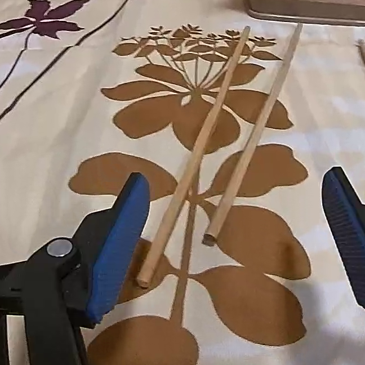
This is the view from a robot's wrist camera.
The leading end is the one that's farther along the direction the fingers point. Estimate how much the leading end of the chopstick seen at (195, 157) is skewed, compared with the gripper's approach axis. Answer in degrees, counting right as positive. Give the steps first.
Ends: upper (249, 26); lower (142, 287)
Axis, lower to upper (right, down, forward): x=0.32, y=-0.76, z=0.57
Fingers: x=0.12, y=-0.50, z=0.85
Result: 14

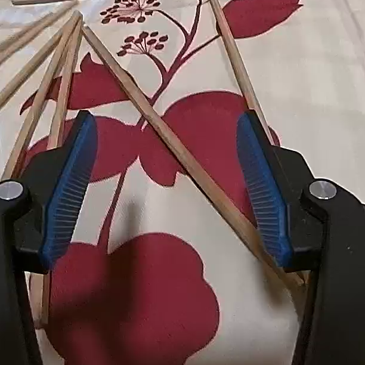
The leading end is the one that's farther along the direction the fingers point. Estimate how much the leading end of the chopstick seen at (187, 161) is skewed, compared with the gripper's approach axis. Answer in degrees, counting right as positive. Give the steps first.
Ends: upper (85, 26); lower (296, 288)
Axis, lower to upper (right, down, forward): x=-0.51, y=-0.69, z=0.51
Fingers: x=-0.04, y=-0.63, z=0.78
Result: -29

